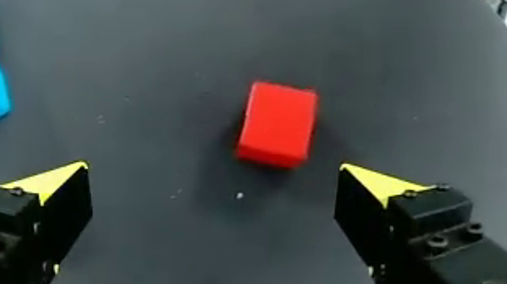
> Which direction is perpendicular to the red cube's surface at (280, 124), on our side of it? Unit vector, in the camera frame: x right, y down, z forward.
[0.07, -0.19, -0.98]
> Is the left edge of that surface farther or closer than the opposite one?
closer
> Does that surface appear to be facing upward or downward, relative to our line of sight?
up
